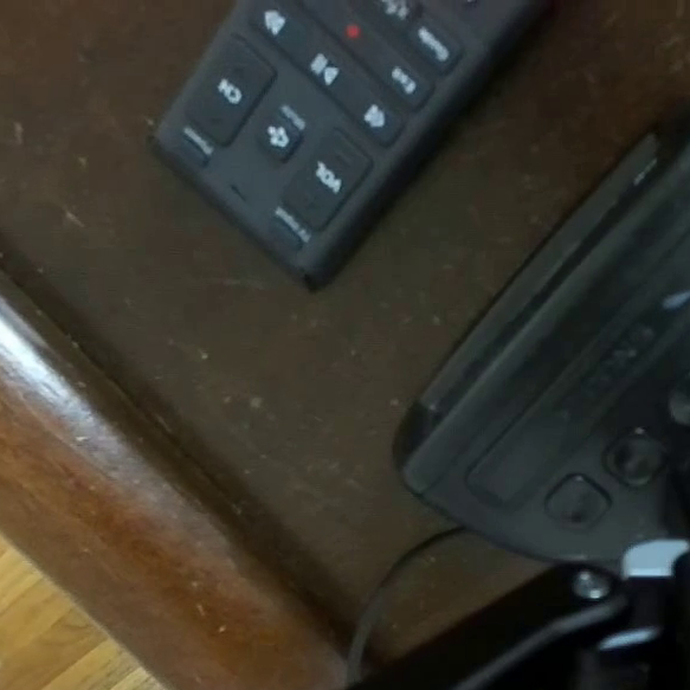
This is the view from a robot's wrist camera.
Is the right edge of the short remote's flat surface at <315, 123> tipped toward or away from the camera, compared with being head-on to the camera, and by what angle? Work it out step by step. Normal (right, down, forward): (-0.34, 0.31, -0.89)
Result: 21 deg toward.
